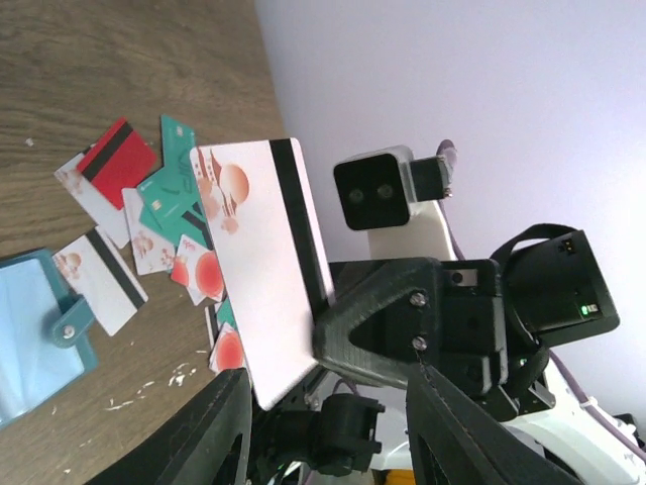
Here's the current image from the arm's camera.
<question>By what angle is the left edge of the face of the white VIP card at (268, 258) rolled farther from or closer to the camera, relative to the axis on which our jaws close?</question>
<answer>52° closer</answer>
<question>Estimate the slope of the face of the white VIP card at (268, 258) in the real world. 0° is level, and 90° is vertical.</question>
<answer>15°</answer>
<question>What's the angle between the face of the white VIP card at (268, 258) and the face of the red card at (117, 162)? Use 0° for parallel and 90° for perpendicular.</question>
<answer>16°</answer>
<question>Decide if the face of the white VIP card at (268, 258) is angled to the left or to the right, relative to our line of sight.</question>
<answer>right</answer>
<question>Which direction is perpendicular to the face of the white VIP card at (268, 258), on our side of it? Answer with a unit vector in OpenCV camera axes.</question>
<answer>x=0.78, y=-0.10, z=-0.62</answer>
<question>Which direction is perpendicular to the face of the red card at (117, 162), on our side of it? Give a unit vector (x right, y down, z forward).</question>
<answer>x=0.91, y=-0.16, z=-0.39</answer>
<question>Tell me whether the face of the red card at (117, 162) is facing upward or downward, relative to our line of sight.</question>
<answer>up</answer>
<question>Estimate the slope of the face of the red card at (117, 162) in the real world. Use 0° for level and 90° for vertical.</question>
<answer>0°</answer>
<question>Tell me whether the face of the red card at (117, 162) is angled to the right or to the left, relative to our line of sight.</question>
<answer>right</answer>
